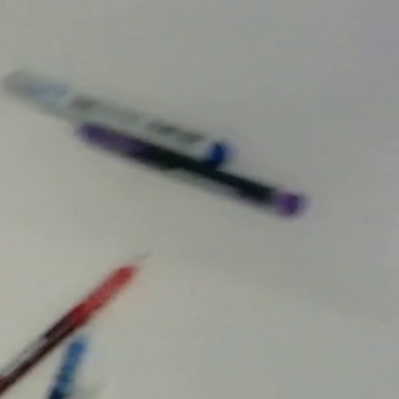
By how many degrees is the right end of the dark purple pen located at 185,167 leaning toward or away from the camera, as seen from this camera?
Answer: Toward by 24 degrees.
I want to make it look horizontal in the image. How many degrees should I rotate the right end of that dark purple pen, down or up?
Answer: Turn it up by 20 degrees.
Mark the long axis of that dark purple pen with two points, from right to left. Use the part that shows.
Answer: 303,210 and 78,128
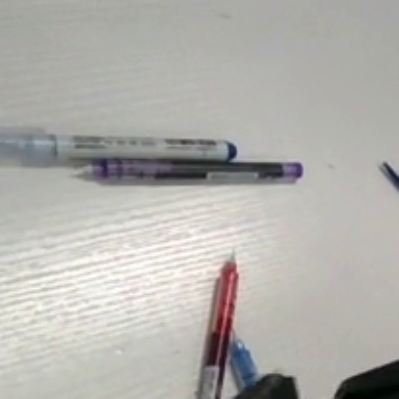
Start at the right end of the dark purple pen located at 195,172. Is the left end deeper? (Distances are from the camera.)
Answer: No.
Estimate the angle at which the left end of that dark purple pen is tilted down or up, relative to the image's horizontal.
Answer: Up by 1 degree.
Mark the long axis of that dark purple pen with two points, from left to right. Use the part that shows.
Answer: 81,170 and 302,174
